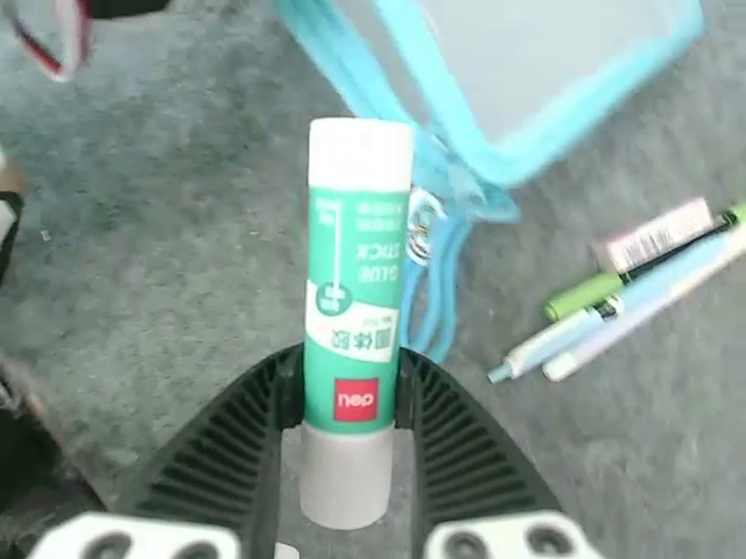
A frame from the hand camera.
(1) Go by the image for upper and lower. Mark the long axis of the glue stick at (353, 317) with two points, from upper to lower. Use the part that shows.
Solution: (364, 119) and (342, 528)
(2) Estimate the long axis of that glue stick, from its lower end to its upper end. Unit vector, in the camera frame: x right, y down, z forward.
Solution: [0.06, -0.98, -0.19]
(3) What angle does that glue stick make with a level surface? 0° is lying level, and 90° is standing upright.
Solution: 10°
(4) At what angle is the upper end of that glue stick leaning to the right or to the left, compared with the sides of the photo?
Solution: to the right by 3°
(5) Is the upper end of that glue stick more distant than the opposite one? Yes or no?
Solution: no
